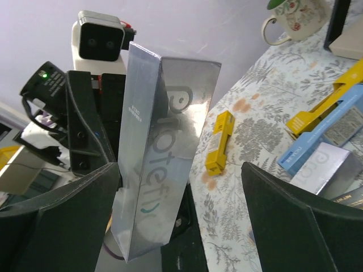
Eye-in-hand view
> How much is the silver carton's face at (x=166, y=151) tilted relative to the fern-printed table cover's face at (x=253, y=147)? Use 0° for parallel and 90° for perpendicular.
72 degrees.
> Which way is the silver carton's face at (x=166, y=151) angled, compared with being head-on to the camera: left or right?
Right.
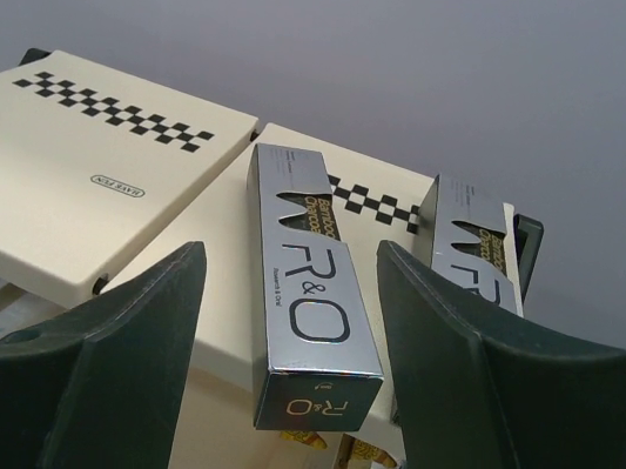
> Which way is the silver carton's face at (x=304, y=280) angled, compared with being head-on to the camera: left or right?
Right.
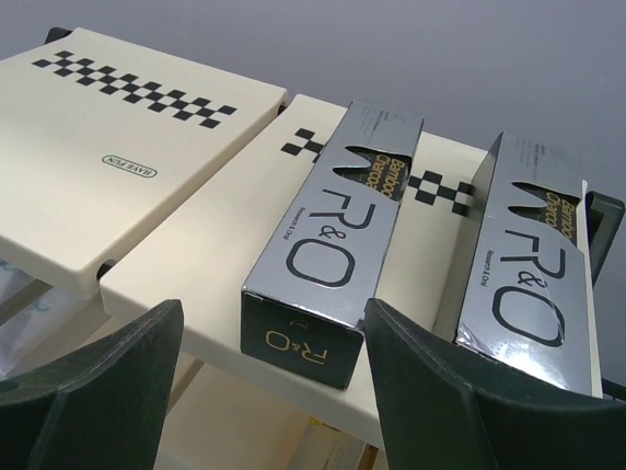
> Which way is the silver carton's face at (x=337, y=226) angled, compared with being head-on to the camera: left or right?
Right.
